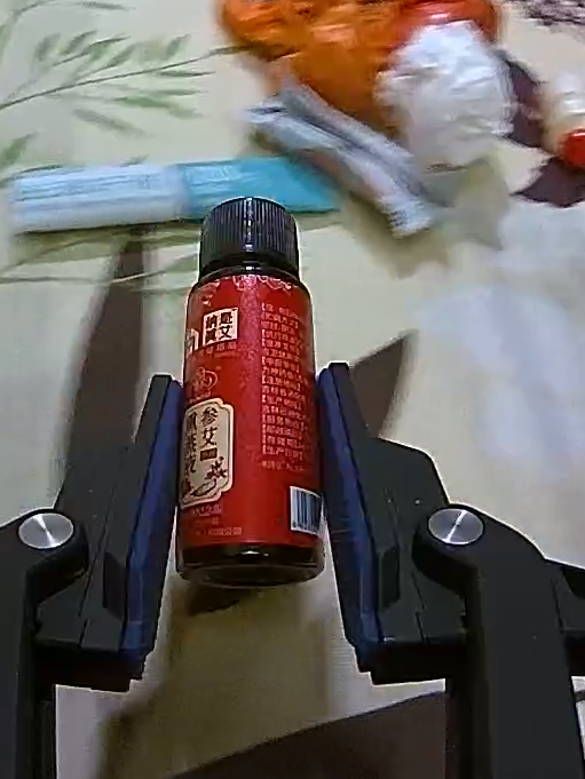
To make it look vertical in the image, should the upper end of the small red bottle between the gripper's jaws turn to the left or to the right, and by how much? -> Turn it to the right by 1°
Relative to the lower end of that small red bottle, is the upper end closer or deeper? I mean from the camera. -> Deeper
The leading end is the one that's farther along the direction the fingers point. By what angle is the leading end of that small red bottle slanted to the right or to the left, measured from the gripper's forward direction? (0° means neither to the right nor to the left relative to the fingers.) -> To the left by 1°
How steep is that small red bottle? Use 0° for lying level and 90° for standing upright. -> 5°
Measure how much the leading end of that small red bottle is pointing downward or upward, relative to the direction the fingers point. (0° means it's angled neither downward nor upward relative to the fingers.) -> Upward by 36°
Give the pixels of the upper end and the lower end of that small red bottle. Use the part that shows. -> column 243, row 198 and column 251, row 586
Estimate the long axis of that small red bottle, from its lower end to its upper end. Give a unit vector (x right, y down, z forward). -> [-0.05, -0.91, 0.42]
